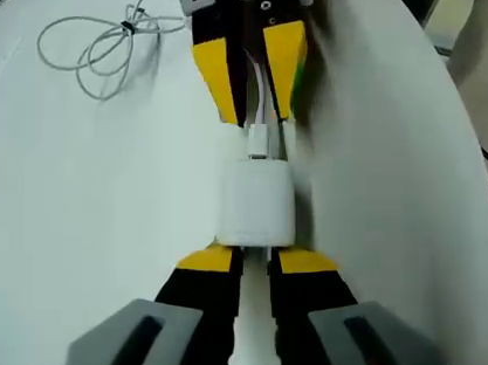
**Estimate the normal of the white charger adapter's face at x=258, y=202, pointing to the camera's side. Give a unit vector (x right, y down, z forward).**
(-0.03, -0.22, -0.98)

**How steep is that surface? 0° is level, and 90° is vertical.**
5 degrees

